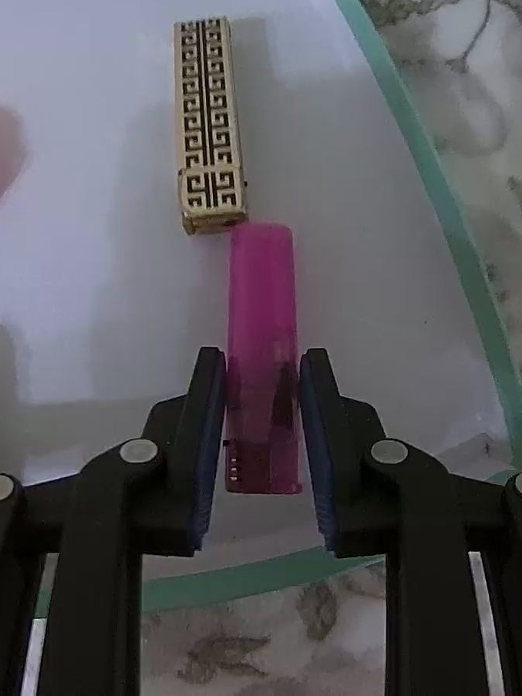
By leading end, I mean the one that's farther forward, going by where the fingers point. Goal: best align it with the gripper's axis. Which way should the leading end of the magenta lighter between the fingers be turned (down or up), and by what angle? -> Turn it down by 53°
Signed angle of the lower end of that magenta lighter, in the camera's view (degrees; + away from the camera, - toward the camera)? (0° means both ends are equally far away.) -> -8
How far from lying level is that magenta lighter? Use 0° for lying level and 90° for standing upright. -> 6°
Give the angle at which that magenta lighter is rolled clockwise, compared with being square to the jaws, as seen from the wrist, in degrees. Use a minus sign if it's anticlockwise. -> 1
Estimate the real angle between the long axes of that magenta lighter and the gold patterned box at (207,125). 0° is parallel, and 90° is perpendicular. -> 8°
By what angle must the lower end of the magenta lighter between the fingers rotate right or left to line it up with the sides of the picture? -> Turn it right by 1°
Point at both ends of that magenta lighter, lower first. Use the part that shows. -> (258,493) and (264,222)
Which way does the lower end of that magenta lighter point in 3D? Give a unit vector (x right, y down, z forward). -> [-0.02, 0.99, -0.15]
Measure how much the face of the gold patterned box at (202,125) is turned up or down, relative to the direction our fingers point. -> Up by 31°
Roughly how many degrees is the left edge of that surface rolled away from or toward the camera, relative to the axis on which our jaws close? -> Away from the camera by 4°
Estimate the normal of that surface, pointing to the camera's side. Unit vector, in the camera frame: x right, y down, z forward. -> [-0.06, -0.05, -1.00]
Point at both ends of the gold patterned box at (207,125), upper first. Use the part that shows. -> (203,18) and (213,232)
